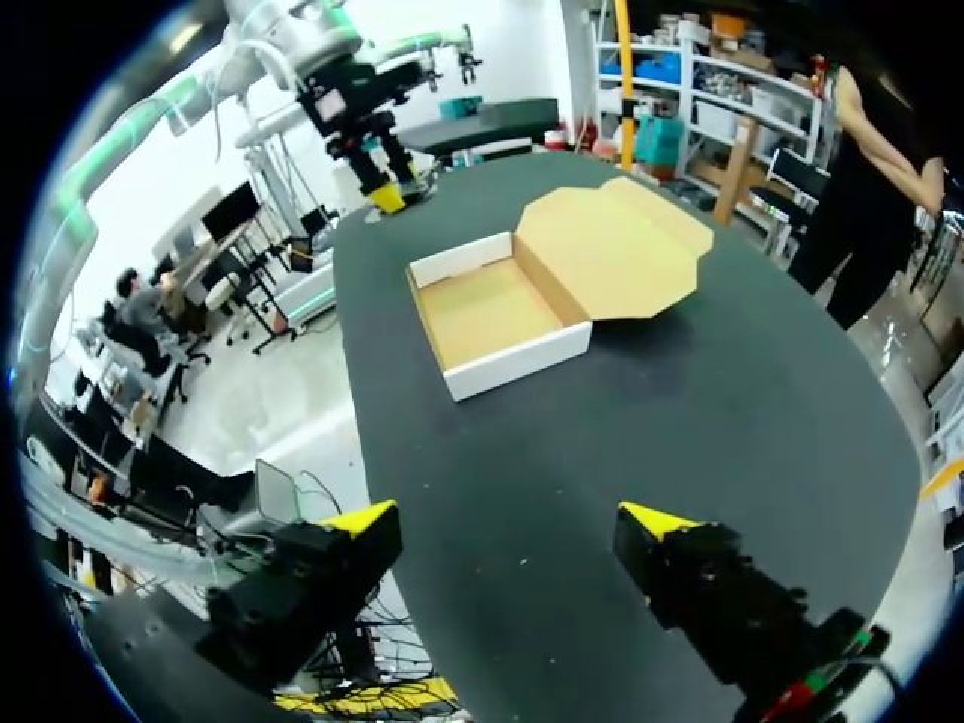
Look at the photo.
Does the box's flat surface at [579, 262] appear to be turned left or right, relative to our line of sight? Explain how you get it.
Normal (right, down, forward): [-0.47, -0.46, -0.76]
Result: left
